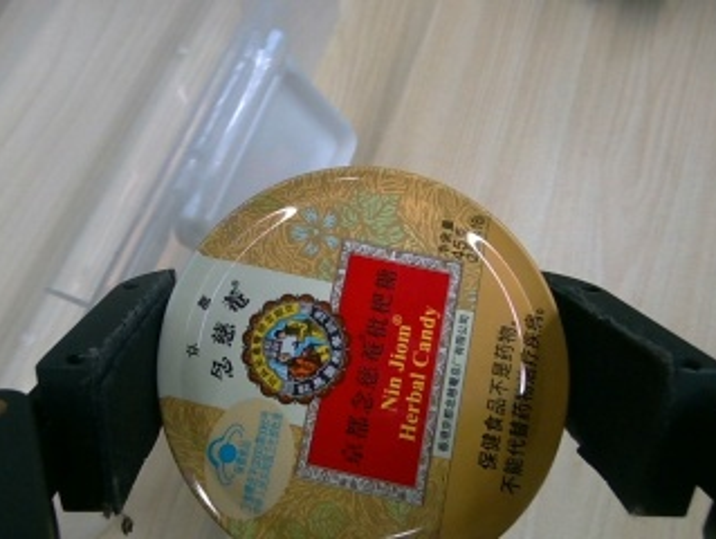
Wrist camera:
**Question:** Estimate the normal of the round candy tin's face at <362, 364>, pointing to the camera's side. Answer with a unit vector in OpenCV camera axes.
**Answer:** (0.05, -0.08, -1.00)

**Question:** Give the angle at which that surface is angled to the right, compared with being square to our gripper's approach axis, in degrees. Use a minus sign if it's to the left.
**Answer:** -3

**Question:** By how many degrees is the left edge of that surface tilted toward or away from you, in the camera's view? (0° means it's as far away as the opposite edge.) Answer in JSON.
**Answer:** {"direction": "toward", "degrees": 3}

